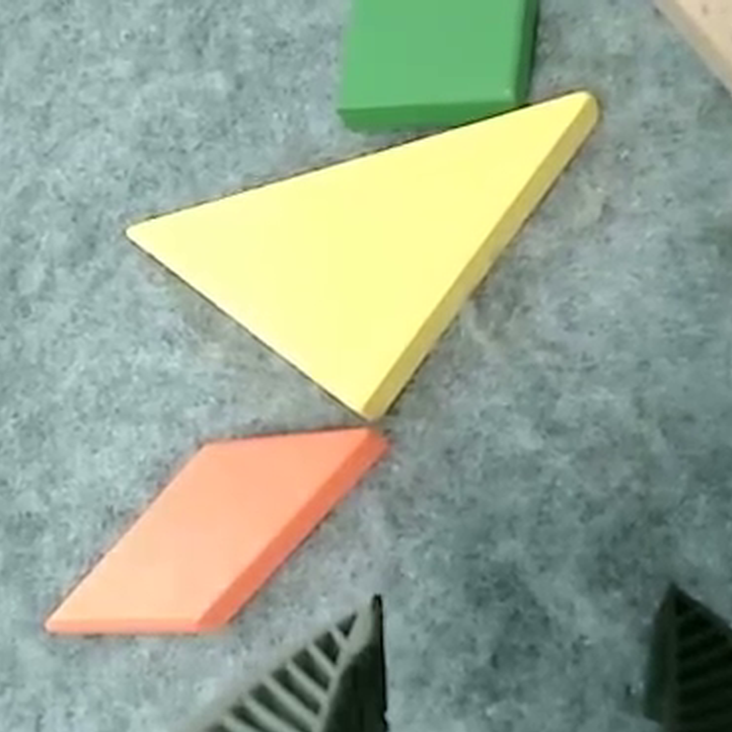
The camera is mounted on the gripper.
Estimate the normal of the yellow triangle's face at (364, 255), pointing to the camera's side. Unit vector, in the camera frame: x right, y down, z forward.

x=-0.42, y=-0.29, z=-0.86

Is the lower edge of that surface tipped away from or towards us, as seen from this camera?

towards us

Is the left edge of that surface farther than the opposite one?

yep

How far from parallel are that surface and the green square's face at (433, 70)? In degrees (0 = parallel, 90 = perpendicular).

0 deg

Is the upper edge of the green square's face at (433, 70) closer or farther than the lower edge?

farther

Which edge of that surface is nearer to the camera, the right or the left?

the right edge

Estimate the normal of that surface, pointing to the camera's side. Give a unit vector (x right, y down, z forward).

x=-0.42, y=-0.29, z=-0.86

